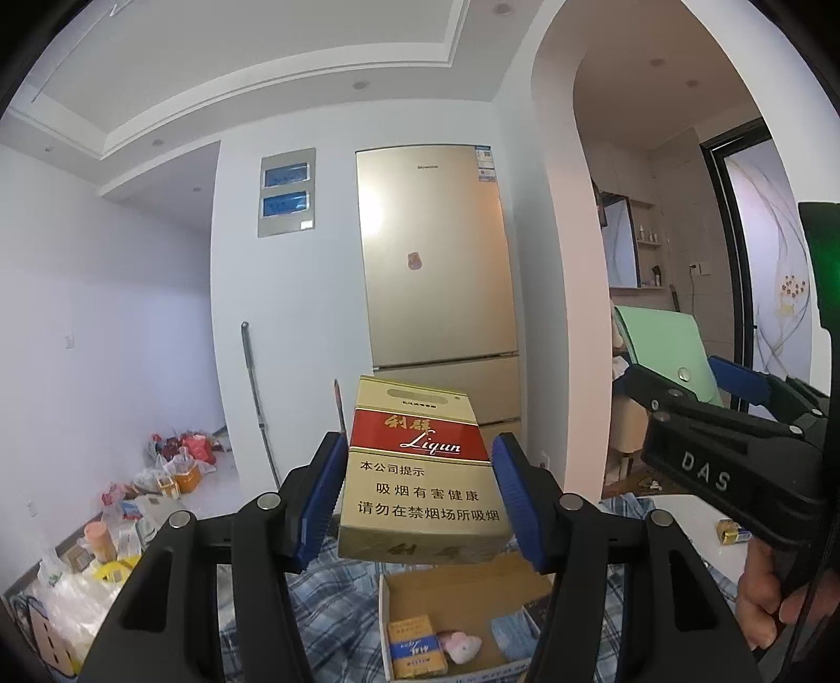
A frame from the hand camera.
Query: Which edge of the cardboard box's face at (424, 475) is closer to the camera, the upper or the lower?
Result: the lower edge
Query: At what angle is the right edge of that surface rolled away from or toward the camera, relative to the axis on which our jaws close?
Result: away from the camera by 14°
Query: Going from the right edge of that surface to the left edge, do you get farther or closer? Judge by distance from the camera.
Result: closer
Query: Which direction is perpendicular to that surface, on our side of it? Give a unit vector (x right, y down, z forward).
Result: x=0.25, y=-0.86, z=-0.44
